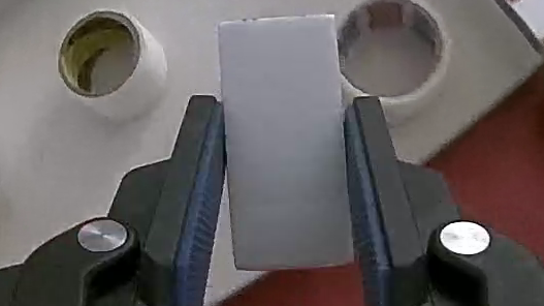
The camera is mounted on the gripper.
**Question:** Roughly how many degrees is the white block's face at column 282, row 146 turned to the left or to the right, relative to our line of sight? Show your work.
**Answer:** Normal (right, down, forward): (-0.04, 0.06, -1.00)
Result: 1 degree left.

